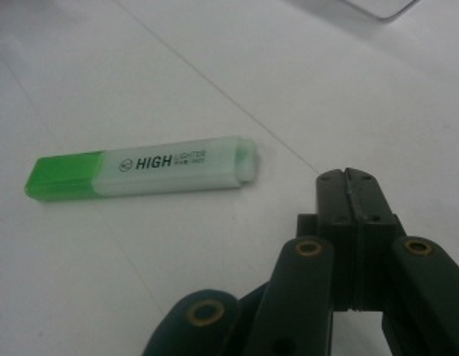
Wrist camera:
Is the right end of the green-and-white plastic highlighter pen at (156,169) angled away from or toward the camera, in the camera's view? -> toward
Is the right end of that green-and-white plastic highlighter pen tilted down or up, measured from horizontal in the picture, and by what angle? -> 6° up
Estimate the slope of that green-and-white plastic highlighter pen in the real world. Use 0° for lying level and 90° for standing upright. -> 1°
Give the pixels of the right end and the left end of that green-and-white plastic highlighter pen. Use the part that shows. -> (257,159) and (24,183)
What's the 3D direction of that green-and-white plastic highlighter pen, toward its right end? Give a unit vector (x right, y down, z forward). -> (0.92, -0.09, -0.39)
